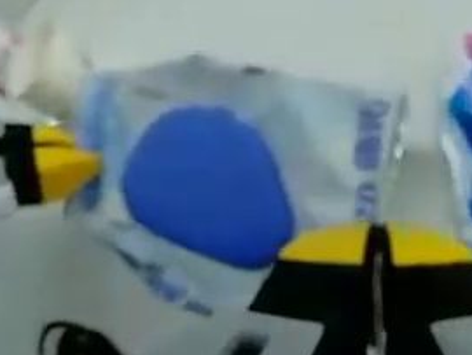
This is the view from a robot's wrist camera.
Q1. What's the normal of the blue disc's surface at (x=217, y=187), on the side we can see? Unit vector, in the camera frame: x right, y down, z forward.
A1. x=-0.58, y=-0.10, z=-0.81

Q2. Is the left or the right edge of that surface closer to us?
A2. right

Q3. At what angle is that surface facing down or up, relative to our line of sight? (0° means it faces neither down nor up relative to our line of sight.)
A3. 5° up

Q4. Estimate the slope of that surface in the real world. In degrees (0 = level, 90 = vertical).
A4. 12°

